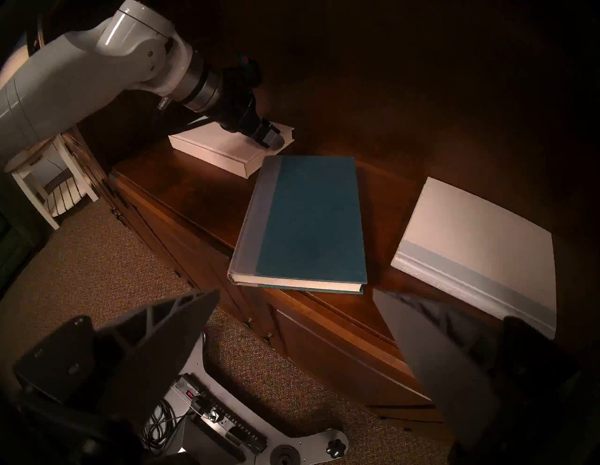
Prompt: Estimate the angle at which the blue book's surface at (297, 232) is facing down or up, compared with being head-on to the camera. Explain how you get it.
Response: Normal (right, down, forward): x=-0.04, y=-0.62, z=-0.78
Result: Up by 38°

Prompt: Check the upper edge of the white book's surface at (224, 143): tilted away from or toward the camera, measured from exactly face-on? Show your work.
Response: Normal (right, down, forward): x=-0.01, y=-0.63, z=-0.78
Result: Away from the camera

